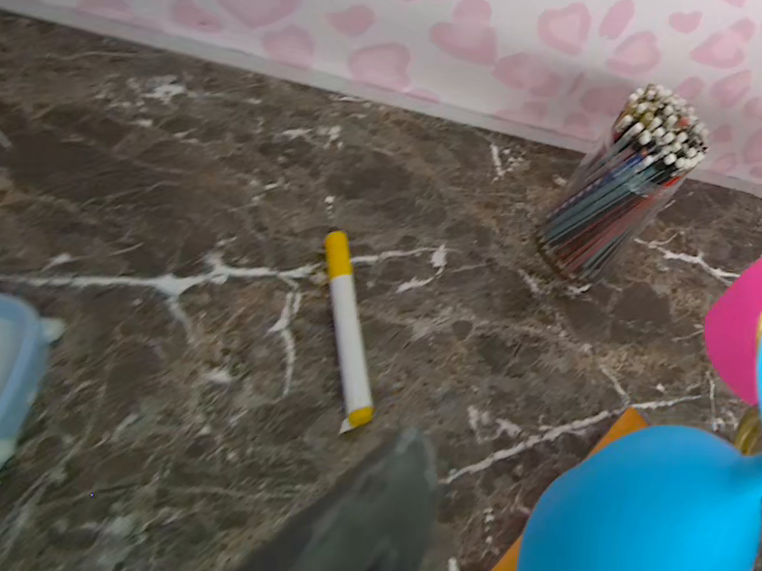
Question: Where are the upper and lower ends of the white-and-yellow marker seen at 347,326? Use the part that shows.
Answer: 335,230 and 360,426

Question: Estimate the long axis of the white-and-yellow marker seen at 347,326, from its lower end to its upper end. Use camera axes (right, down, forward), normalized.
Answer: (-0.18, -0.88, 0.45)

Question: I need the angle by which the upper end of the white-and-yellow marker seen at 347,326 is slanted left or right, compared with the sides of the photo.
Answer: left by 7°

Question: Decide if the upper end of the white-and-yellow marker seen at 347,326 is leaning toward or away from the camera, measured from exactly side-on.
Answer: away

